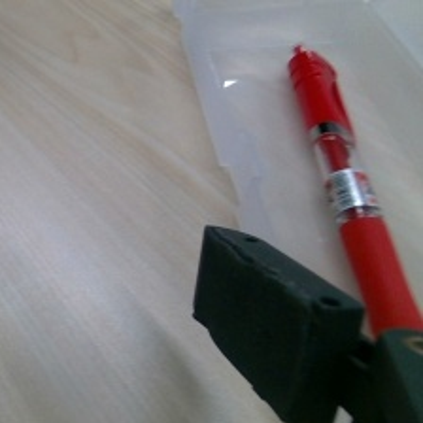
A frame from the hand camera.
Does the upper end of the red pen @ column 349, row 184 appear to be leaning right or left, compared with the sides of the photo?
left
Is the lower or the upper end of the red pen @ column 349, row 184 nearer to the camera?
lower
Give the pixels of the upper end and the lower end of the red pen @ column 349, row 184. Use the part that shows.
column 300, row 44 and column 402, row 335
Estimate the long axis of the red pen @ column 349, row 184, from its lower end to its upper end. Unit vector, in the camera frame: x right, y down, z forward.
[-0.09, -0.81, 0.58]
